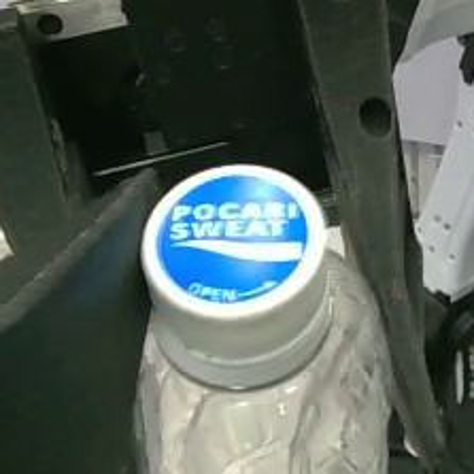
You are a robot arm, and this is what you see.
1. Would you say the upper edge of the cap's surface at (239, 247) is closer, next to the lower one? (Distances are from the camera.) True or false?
false
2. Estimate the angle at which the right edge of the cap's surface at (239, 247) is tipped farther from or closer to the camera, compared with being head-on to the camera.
6° closer to the camera
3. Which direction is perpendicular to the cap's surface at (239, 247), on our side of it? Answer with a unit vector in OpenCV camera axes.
[-0.10, -0.49, -0.87]
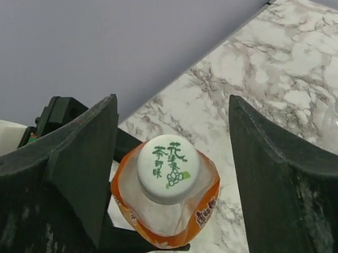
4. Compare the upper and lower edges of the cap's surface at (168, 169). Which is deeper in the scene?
the upper edge
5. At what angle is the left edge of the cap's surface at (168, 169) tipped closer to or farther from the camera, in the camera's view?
5° farther from the camera
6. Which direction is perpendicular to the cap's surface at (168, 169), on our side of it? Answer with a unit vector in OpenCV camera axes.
[-0.08, -0.34, -0.94]
